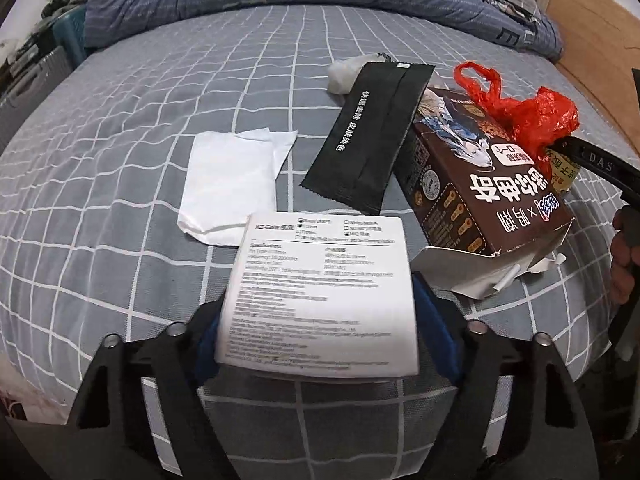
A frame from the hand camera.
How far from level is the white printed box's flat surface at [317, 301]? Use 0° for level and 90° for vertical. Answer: 6 degrees.
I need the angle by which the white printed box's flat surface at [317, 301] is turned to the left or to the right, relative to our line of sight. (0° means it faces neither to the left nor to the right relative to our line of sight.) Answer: To the left by 1 degree.
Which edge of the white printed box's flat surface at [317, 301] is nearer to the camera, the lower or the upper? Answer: The lower edge.
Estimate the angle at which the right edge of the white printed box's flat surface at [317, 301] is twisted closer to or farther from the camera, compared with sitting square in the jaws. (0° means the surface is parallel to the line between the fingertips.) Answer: 0 degrees.
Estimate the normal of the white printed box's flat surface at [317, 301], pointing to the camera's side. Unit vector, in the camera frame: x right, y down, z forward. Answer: (-0.01, -0.56, -0.83)
